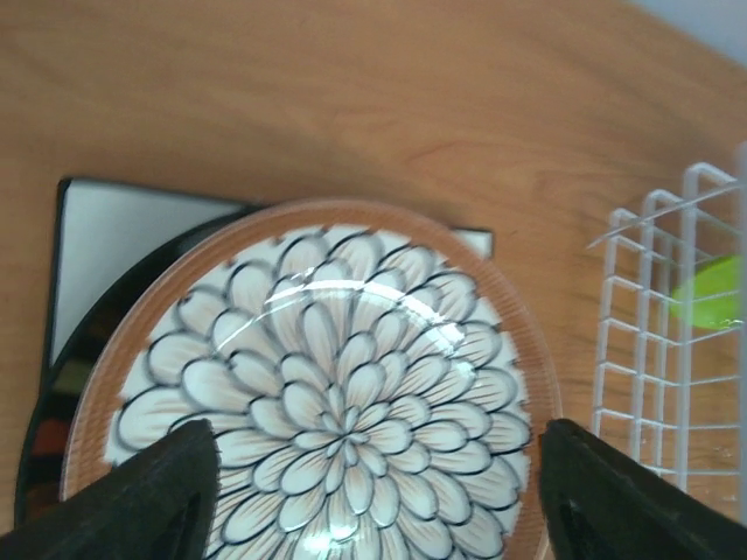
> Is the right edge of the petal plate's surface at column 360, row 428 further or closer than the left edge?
Further
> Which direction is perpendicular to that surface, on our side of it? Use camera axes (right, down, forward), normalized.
[0.41, -0.12, -0.90]
